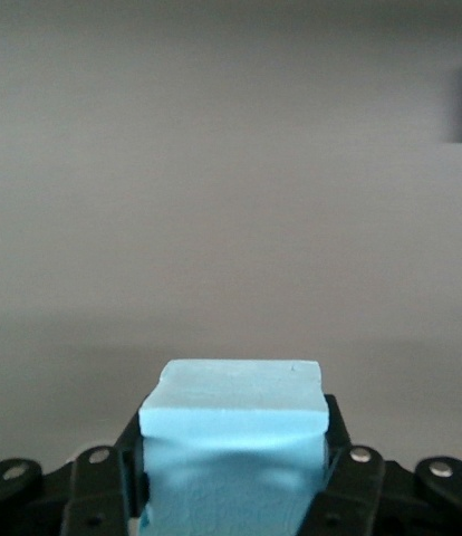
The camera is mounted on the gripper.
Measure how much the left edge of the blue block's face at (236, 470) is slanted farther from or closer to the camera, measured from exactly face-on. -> Farther by 6 degrees.
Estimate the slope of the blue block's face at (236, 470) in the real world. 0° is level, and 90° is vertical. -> 6 degrees.
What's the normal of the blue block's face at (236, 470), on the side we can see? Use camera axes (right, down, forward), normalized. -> [-0.12, 0.05, -0.99]
